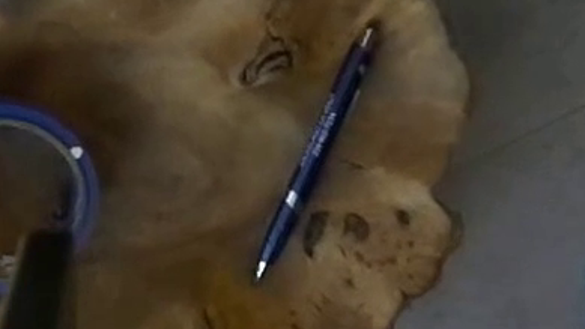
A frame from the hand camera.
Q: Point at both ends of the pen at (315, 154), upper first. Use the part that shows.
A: (376, 24) and (254, 282)
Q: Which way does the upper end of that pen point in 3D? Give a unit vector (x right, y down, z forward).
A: (0.38, -0.83, -0.40)
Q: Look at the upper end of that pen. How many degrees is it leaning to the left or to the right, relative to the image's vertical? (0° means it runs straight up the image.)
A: right by 25 degrees
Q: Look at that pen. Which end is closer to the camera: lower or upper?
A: upper
